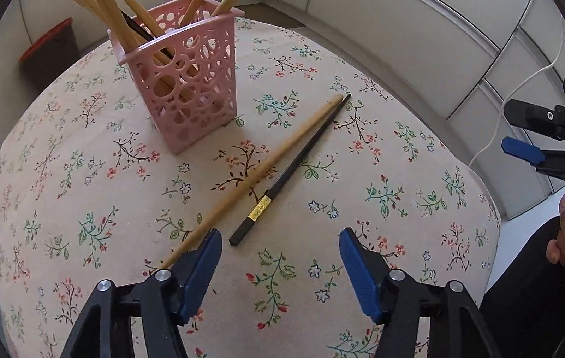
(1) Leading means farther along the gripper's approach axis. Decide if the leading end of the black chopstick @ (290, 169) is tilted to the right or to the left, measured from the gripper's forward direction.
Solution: Right.
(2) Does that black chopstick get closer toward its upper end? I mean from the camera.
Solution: No.
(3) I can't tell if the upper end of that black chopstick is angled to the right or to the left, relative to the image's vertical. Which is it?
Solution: Right.
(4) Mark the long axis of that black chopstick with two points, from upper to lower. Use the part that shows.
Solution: (350, 94) and (231, 244)
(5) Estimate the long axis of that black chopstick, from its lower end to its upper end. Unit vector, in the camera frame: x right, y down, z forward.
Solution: x=0.55, y=-0.69, z=0.48
